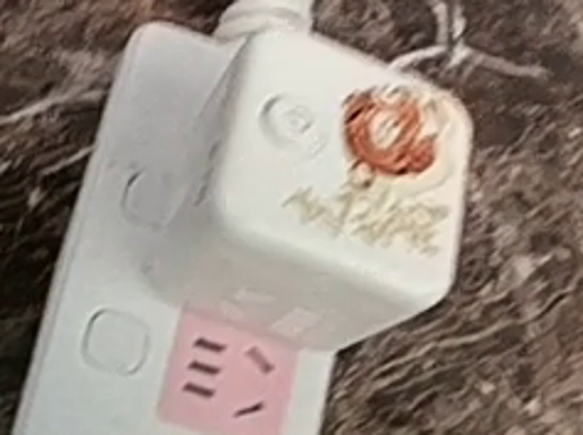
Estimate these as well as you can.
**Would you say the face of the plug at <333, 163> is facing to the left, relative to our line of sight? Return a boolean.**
False

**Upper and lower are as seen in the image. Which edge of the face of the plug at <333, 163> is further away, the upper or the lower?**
The upper edge

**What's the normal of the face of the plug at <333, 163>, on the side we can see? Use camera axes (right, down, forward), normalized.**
x=0.38, y=-0.35, z=-0.86

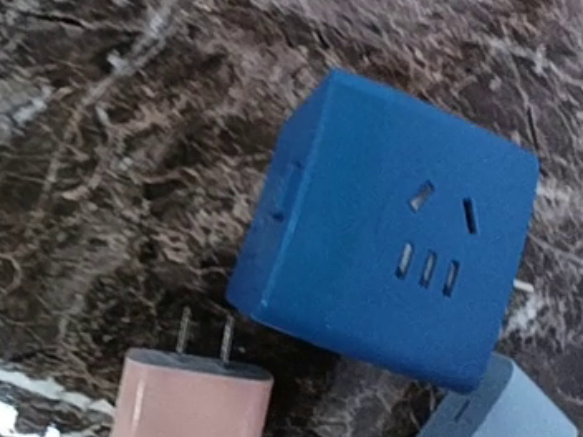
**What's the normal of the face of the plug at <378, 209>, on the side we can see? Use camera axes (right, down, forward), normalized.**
x=0.23, y=-0.07, z=-0.97

